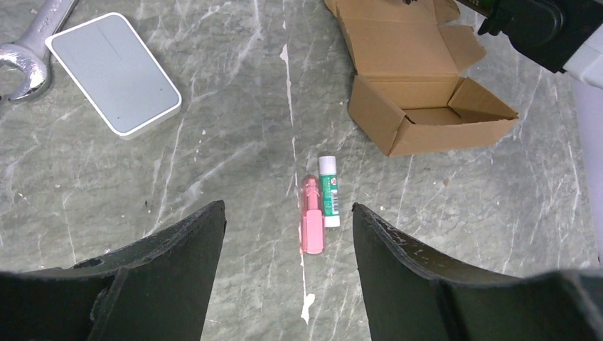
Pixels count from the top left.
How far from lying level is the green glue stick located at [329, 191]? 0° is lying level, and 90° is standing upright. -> 1 degree
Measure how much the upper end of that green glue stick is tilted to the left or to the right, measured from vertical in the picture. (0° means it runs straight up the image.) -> left by 5 degrees
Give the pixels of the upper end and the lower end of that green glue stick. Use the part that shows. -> [326, 156] and [332, 227]
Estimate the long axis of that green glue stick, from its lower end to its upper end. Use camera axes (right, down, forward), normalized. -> [-0.08, -0.99, 0.09]
